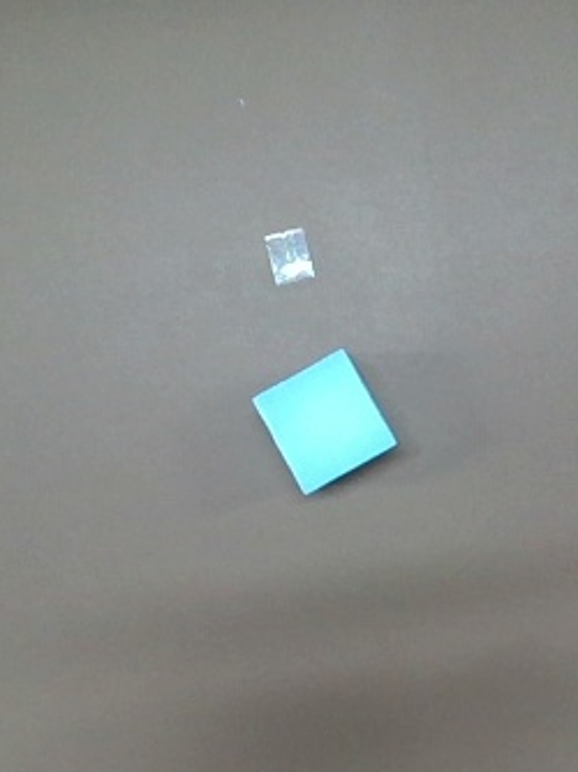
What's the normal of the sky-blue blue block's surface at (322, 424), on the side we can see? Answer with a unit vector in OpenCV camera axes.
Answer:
x=-0.09, y=-0.12, z=-0.99
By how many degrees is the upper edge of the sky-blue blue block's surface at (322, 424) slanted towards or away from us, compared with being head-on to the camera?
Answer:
4 deg away
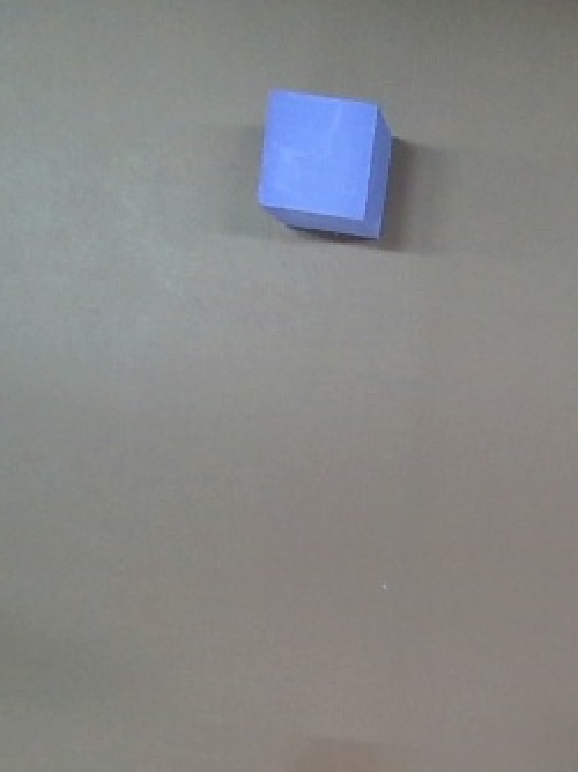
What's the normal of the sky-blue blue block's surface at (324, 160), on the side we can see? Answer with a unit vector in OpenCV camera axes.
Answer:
x=-0.19, y=0.06, z=-0.98
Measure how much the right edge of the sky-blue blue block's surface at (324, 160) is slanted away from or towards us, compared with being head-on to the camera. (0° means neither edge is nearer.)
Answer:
9 deg towards
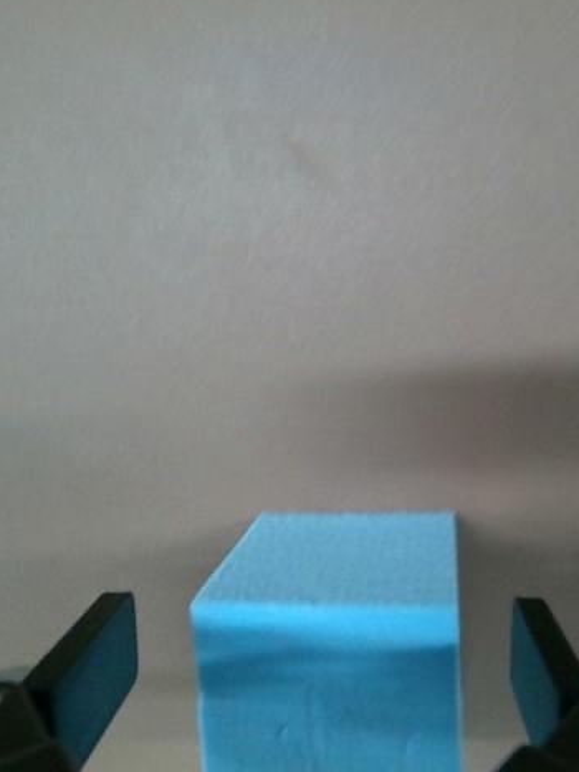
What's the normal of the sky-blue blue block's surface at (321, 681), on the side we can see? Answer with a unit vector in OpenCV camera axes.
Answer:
x=-0.21, y=0.10, z=-0.97
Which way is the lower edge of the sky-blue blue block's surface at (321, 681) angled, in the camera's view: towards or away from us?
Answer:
away
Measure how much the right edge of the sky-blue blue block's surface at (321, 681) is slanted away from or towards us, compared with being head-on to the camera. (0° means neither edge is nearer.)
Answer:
10 deg towards
